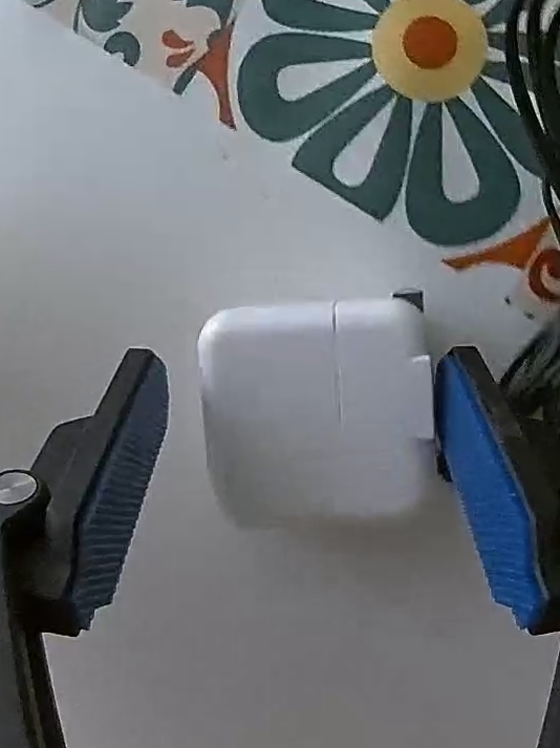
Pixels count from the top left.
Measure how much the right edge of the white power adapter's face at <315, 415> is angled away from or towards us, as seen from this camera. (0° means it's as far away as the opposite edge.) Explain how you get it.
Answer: Normal (right, down, forward): x=-0.16, y=0.12, z=-0.98
Result: 6° towards
